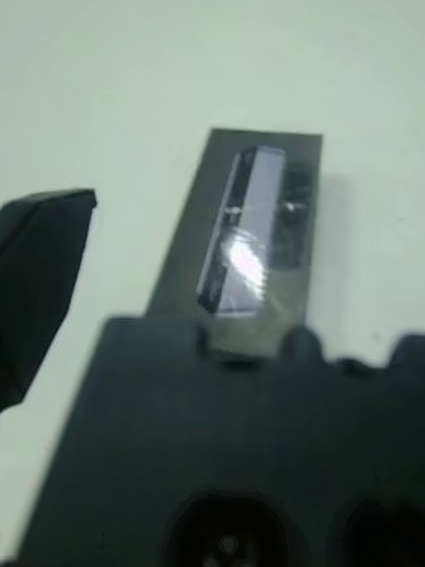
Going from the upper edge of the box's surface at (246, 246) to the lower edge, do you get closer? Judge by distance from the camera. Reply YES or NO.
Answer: YES
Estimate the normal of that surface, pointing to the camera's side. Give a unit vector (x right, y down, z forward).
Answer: [-0.12, -0.54, -0.83]
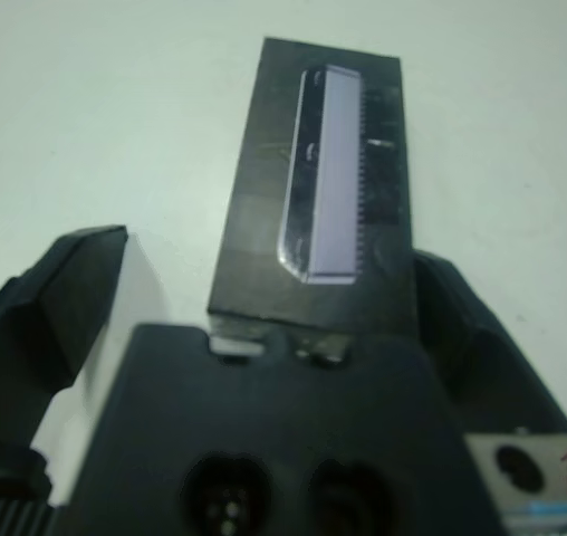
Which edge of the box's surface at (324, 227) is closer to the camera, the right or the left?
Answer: Left
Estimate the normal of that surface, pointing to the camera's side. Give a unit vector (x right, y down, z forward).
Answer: [0.09, -0.39, -0.92]
